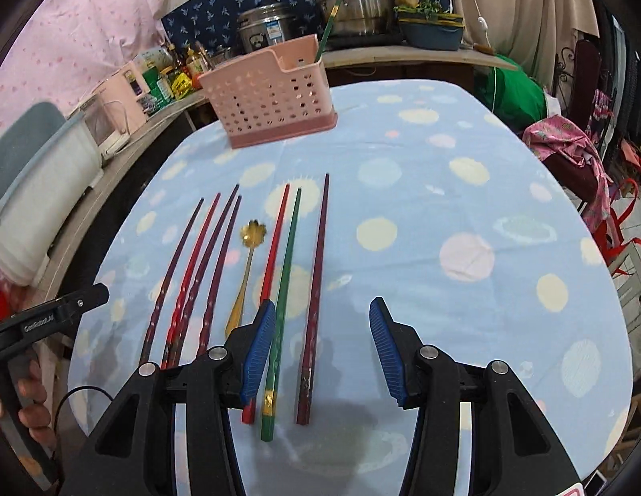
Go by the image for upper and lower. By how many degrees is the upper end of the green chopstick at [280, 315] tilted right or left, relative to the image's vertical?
7° right.

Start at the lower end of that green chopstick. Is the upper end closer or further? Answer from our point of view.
Further.

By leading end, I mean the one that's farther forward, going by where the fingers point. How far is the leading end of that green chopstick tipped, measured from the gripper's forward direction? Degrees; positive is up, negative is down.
38

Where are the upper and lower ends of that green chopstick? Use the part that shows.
[299, 188] and [267, 441]

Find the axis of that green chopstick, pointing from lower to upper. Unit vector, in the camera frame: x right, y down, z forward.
x=0.05, y=-0.80, z=0.60

